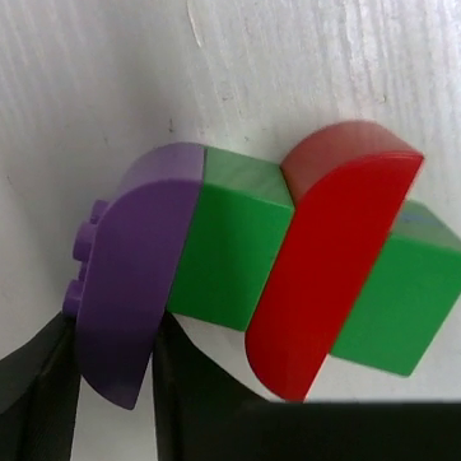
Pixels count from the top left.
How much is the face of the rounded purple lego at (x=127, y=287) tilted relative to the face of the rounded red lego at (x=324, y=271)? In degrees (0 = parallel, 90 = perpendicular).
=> 4°
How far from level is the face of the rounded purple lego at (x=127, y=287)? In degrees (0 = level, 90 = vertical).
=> 5°
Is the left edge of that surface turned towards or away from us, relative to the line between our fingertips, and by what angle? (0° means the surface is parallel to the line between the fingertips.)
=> away by 6°
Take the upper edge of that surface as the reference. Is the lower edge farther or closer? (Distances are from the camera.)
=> farther
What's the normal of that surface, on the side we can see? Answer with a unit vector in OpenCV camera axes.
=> (0.05, 0.45, -0.89)
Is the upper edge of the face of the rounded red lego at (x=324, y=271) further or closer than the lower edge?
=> closer
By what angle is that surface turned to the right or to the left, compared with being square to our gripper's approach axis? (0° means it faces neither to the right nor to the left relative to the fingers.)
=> left by 9°
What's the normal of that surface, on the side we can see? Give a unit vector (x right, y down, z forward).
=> (0.02, 0.40, -0.92)
